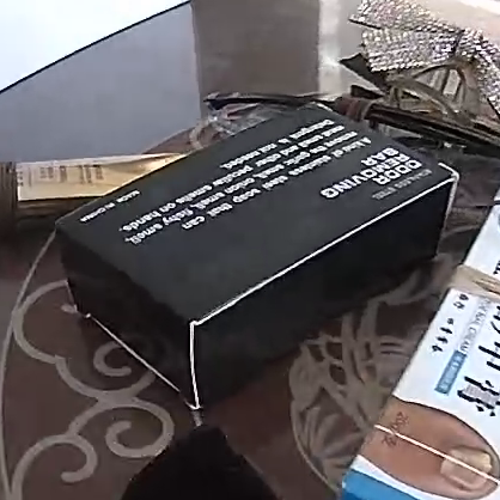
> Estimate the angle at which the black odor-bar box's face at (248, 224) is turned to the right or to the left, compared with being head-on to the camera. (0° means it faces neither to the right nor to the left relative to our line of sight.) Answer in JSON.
{"direction": "left", "degrees": 1}
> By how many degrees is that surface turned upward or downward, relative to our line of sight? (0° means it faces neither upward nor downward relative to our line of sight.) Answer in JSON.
{"direction": "up", "degrees": 53}
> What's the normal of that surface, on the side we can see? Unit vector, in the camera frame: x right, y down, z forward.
(0.00, -0.78, -0.63)
